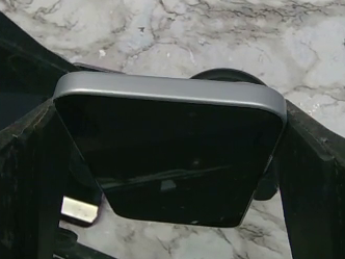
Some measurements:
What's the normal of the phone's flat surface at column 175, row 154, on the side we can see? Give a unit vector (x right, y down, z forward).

(-0.11, 0.87, -0.47)

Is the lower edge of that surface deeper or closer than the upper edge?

Deeper.

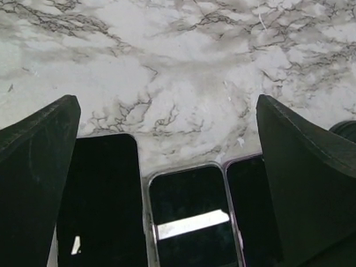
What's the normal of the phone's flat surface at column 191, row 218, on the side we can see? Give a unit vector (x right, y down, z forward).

(0.31, -0.04, -0.95)

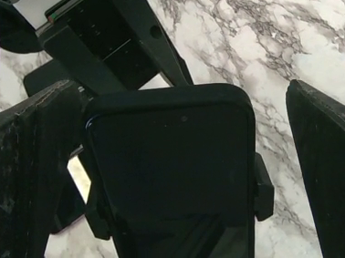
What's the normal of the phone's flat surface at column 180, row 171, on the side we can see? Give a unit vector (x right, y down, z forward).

(0.02, 0.66, -0.75)

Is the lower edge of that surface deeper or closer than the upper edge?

Deeper.

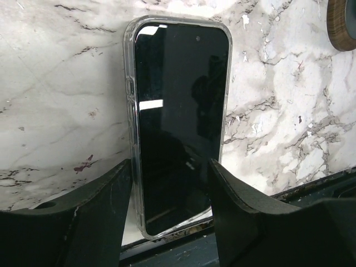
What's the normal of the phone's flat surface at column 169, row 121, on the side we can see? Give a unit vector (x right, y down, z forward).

(0.53, 0.31, -0.79)

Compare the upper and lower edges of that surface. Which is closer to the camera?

Upper.

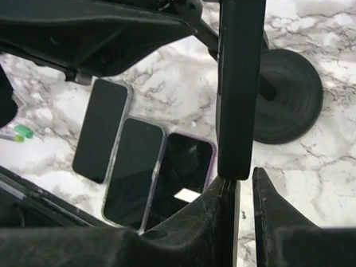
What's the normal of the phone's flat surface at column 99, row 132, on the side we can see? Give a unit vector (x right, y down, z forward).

(-0.56, -0.06, -0.83)

